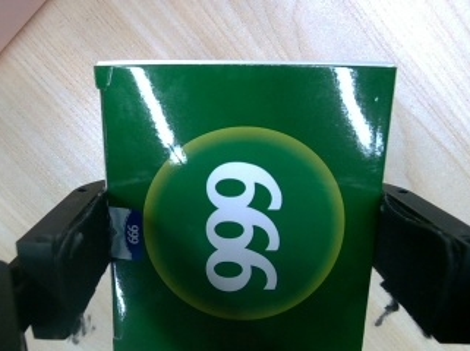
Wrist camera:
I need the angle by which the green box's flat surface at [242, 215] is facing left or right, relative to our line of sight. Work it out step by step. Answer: Normal (right, down, forward): x=0.04, y=0.19, z=-0.98
Result: right by 4 deg
